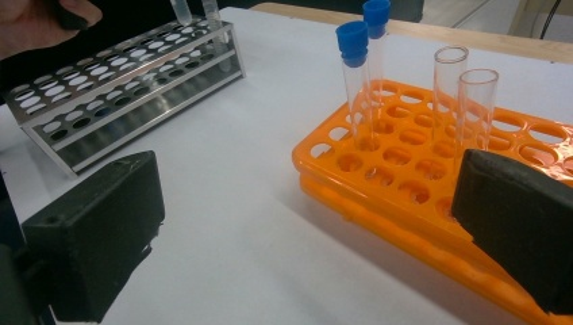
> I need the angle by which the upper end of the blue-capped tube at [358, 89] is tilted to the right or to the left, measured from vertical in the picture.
7 deg to the left
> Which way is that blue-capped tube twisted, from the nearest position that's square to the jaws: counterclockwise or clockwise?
counterclockwise
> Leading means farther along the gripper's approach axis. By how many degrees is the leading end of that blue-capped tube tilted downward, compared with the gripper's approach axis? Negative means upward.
61
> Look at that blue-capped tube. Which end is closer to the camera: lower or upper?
the upper end
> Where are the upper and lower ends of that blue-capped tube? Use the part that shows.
[349, 22] and [365, 150]
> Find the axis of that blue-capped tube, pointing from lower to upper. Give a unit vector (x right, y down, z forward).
(-0.27, -0.65, -0.70)
